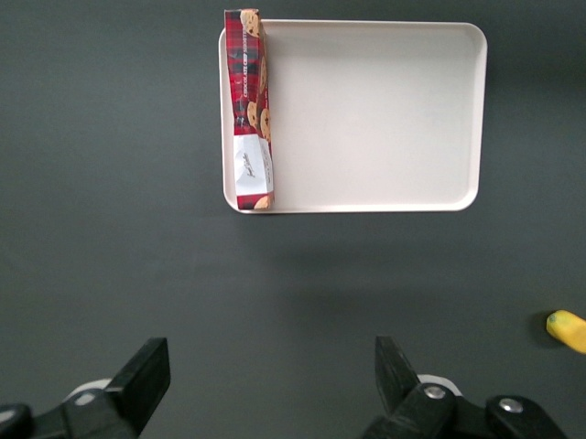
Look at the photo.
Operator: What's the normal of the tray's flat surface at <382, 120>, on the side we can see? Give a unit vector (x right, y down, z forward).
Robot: x=0.05, y=0.15, z=-0.99
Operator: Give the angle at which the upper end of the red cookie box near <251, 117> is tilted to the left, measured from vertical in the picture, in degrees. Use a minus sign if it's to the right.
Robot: 4
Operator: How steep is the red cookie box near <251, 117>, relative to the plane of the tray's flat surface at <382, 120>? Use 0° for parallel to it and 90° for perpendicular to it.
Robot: 2 deg
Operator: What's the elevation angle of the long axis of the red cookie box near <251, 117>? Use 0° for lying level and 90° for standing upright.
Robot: 1 deg
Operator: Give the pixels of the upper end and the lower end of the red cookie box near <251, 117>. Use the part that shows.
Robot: <244, 9> and <257, 209>
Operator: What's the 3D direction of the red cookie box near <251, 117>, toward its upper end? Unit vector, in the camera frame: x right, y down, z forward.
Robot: x=-0.05, y=-0.99, z=-0.12
